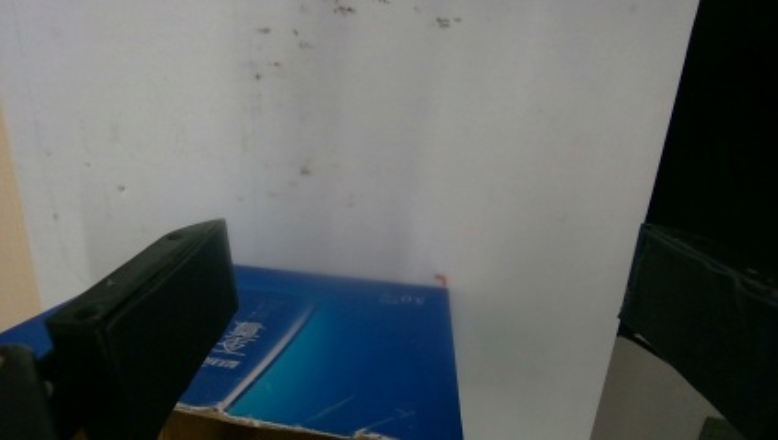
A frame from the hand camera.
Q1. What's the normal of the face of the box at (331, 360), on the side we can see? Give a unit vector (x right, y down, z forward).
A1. [0.08, -0.96, -0.27]

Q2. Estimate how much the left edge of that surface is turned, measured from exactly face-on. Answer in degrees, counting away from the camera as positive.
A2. -1

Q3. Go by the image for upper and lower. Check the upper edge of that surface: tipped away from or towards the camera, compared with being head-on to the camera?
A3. away

